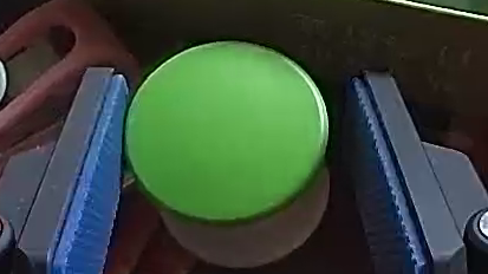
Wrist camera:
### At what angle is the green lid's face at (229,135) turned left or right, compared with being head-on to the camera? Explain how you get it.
Normal (right, down, forward): [-0.13, -0.37, -0.92]
Result: Left by 9°

